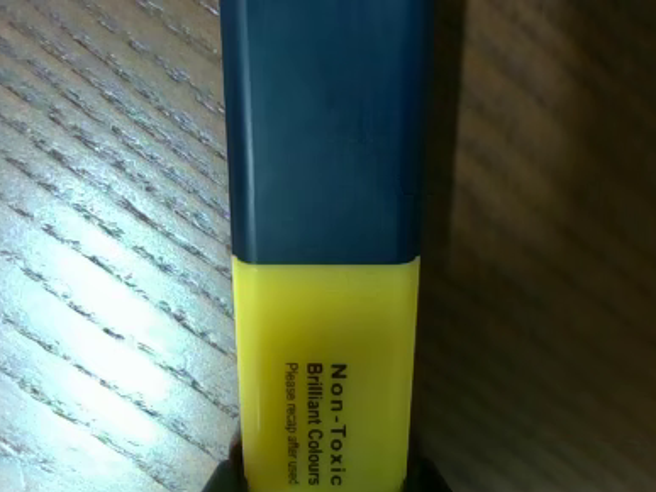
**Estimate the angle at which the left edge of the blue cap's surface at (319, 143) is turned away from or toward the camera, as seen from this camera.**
0 deg

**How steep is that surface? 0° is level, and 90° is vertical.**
2 deg

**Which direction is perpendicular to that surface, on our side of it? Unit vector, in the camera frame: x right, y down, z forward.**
x=0.01, y=0.21, z=-0.98

